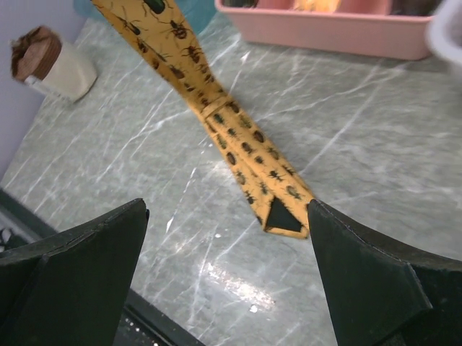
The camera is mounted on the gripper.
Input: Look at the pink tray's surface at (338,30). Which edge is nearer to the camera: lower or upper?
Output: The upper edge
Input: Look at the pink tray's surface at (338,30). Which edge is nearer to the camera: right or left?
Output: The right edge
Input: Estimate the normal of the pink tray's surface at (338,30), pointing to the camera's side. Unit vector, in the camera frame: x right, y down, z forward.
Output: [-0.36, 0.93, -0.01]
